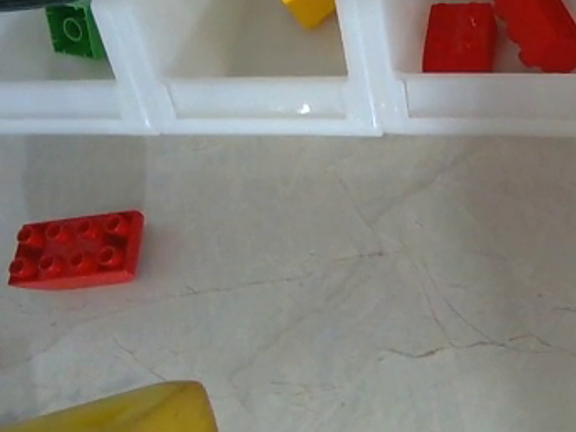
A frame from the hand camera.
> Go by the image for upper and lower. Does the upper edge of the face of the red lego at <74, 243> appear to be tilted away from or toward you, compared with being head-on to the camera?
away
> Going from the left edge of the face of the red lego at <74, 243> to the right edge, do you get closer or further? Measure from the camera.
closer
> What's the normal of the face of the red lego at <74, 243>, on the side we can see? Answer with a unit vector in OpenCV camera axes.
x=-0.47, y=-0.31, z=-0.82
